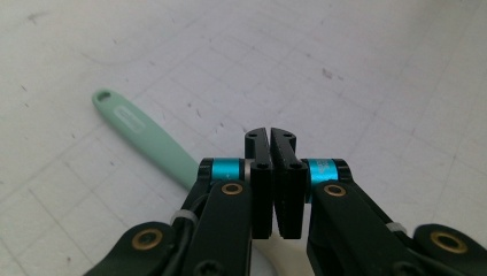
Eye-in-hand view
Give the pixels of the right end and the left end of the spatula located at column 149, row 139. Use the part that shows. column 197, row 181 and column 96, row 92
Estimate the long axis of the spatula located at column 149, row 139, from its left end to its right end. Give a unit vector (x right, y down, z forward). [0.76, 0.55, -0.34]
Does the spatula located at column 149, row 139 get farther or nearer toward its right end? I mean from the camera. nearer
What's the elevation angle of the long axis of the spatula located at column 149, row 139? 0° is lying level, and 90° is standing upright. 1°
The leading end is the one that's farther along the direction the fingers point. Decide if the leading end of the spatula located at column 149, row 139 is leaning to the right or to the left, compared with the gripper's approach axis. left
